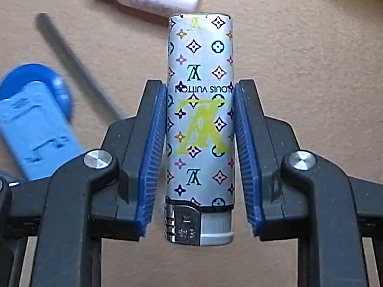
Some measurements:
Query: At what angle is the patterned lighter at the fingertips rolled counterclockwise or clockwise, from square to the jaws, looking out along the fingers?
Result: 2° counterclockwise
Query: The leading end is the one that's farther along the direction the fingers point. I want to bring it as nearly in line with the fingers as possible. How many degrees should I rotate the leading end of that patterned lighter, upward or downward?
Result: turn it 49° downward
